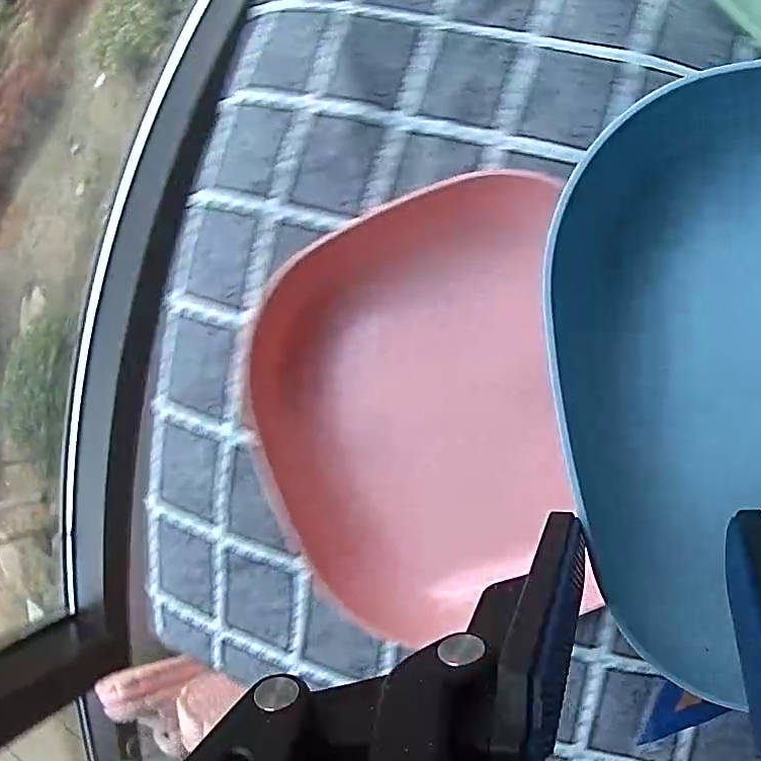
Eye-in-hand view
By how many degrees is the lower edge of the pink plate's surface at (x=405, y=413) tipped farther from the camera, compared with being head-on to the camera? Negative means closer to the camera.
5
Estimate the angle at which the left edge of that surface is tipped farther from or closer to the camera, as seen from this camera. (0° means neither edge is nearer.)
farther by 20°
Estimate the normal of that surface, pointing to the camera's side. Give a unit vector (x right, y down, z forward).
(-0.37, 0.02, -0.93)
